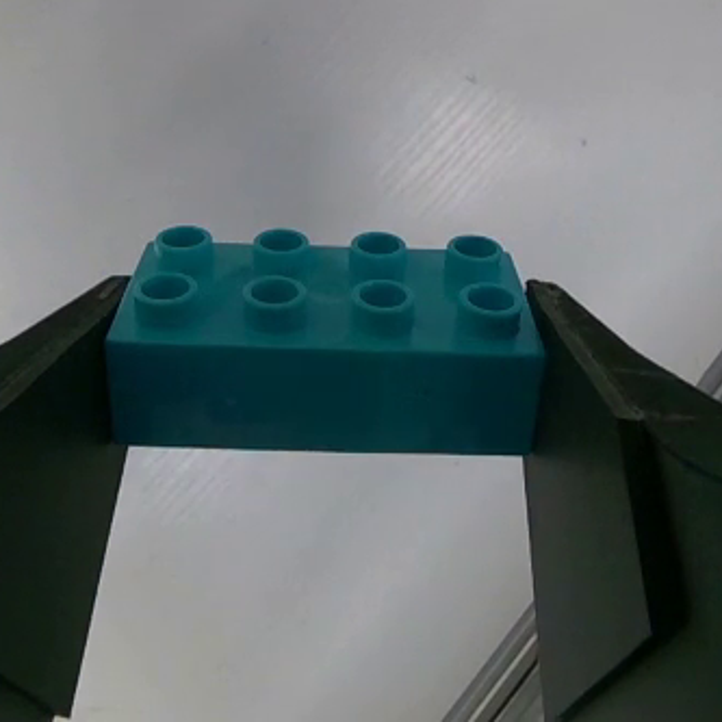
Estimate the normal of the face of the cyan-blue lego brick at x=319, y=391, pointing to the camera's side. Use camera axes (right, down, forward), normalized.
[0.02, 0.55, -0.84]
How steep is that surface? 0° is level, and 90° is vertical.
26 degrees
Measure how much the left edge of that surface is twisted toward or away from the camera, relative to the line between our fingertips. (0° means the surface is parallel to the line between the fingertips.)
Toward by 1 degree
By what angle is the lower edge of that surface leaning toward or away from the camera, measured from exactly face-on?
Away by 35 degrees
